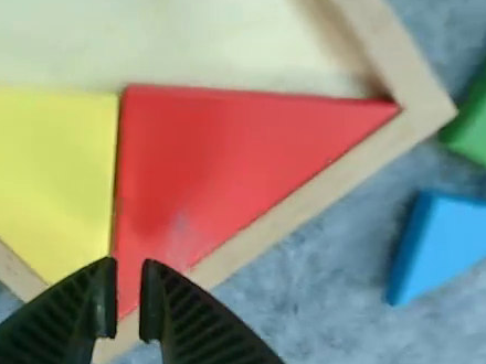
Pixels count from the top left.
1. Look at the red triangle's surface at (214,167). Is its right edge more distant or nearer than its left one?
More distant
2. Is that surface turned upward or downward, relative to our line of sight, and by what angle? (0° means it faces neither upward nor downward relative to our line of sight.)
Downward by 18 deg
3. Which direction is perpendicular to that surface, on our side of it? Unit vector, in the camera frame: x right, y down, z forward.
[0.19, 0.33, -0.93]
